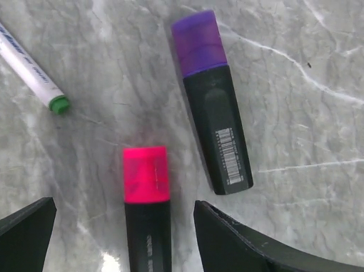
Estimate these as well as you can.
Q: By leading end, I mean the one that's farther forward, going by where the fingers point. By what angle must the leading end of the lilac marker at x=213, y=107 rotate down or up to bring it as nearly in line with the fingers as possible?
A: Turn it 46 degrees down.
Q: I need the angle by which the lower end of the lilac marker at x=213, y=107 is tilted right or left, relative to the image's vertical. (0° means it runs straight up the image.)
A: 13 degrees right.
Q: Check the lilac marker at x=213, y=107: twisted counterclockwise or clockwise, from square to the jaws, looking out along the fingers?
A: Counterclockwise.
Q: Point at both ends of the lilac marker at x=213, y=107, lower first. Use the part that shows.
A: x=233, y=192 and x=191, y=15
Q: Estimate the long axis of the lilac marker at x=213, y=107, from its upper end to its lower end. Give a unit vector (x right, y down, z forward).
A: (0.25, 0.97, 0.03)
